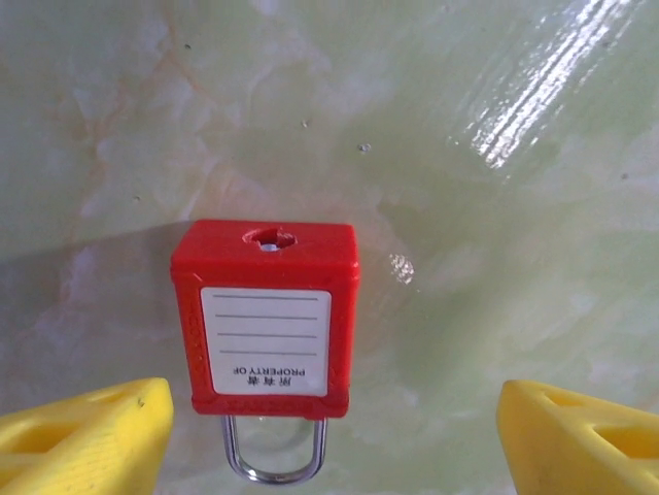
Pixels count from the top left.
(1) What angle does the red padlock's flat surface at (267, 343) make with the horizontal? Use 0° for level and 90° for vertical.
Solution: 1°.
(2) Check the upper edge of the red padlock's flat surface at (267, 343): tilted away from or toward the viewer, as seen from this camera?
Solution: Toward the viewer.
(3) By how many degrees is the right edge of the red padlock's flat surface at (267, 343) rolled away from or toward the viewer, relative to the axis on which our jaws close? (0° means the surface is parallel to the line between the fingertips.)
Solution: Away from the viewer by 1°.
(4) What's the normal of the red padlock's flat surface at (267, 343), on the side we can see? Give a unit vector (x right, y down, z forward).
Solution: (-0.01, 0.45, -0.89)
